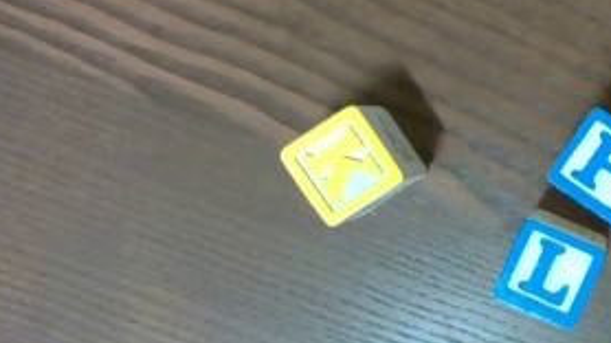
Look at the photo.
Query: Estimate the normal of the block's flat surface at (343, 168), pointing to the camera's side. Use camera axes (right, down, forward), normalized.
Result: (-0.38, 0.06, -0.92)
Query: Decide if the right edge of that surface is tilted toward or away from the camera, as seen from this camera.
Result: Toward the camera.
